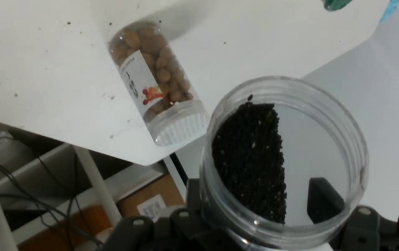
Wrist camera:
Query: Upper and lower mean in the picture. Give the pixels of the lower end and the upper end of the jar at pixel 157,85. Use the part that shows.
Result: 186,140 and 126,26
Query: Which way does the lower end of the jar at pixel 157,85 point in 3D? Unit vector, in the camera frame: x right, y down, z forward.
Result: x=0.45, y=0.85, z=-0.28
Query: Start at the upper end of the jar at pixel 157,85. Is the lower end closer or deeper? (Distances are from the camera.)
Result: Closer
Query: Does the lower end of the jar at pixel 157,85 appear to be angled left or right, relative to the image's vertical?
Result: Right
